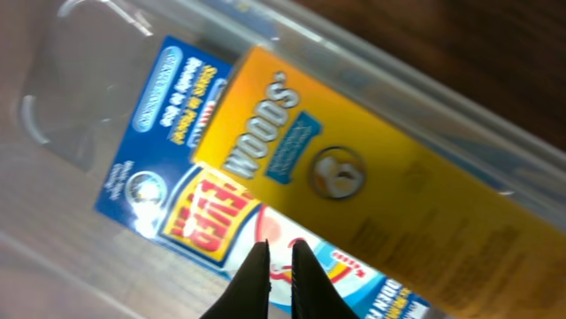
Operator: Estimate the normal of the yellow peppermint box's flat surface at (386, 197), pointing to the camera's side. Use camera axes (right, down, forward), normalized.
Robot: x=-0.06, y=0.08, z=-0.99
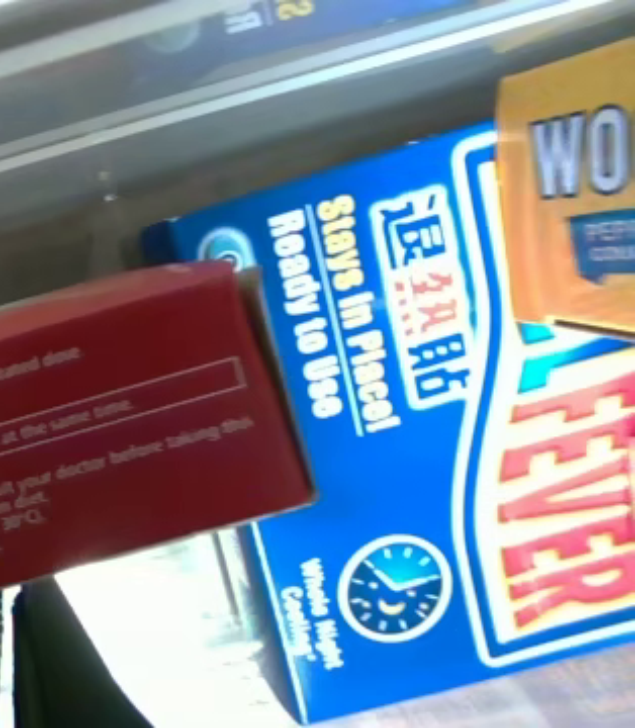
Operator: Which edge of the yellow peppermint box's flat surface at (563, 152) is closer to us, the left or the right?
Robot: the right edge
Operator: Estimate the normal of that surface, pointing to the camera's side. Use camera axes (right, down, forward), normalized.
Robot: x=-0.90, y=0.16, z=-0.42
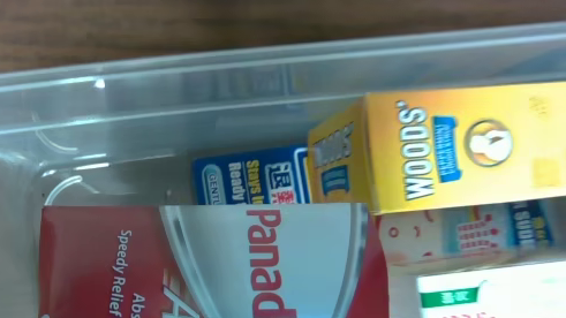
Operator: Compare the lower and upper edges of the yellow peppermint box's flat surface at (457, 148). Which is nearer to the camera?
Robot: the lower edge
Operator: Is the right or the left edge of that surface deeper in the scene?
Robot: the right edge
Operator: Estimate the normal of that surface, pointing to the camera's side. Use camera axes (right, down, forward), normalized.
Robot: x=0.24, y=-0.14, z=-0.96
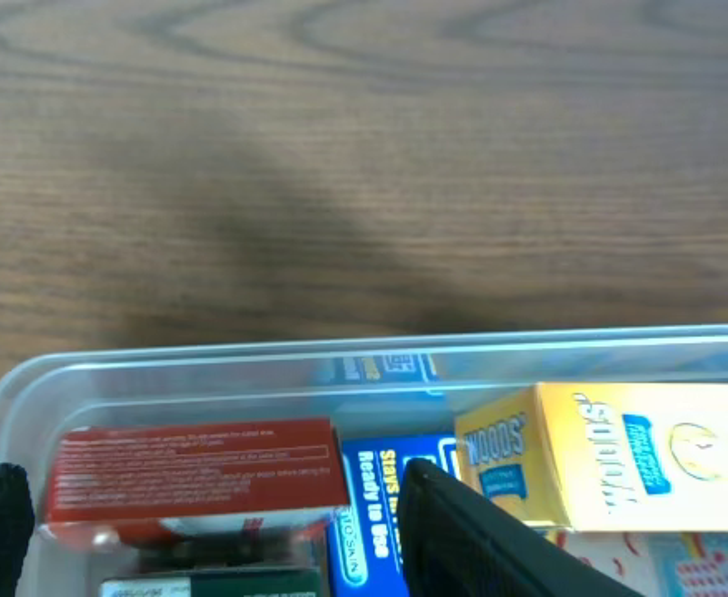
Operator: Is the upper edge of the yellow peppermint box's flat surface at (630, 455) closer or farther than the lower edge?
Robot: farther
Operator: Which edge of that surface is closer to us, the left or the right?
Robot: the left edge
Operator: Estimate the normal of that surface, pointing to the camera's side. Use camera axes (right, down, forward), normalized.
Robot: x=0.27, y=-0.38, z=-0.88
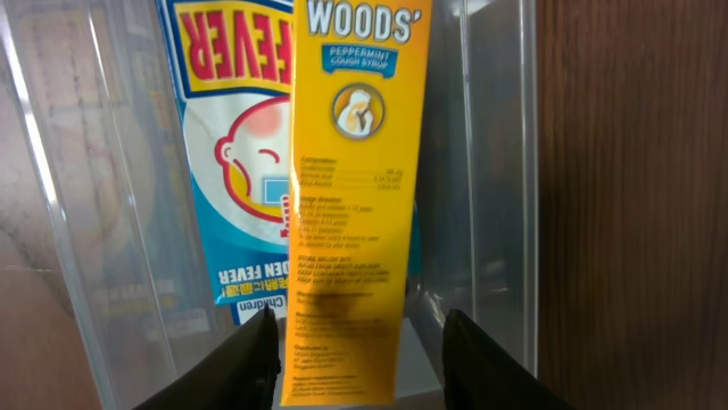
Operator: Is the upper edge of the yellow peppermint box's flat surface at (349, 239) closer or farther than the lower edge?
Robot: closer
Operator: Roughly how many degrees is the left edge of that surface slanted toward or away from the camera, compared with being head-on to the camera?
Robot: 8 degrees toward the camera
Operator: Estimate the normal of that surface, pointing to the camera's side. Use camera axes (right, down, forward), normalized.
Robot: x=0.17, y=0.18, z=-0.97
